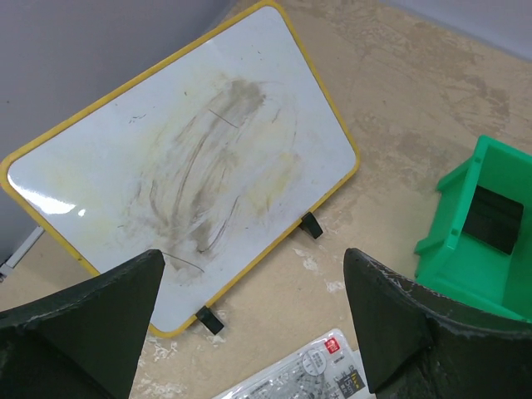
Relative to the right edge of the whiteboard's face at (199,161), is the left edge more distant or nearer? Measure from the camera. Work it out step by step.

Normal (right, down, forward): (0.43, 0.10, -0.90)
Result: Nearer.

